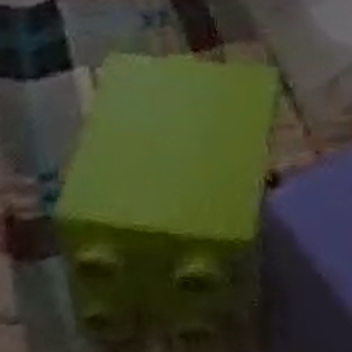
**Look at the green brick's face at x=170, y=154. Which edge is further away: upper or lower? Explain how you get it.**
Normal (right, down, forward): x=-0.02, y=-0.63, z=-0.78
Result: Upper

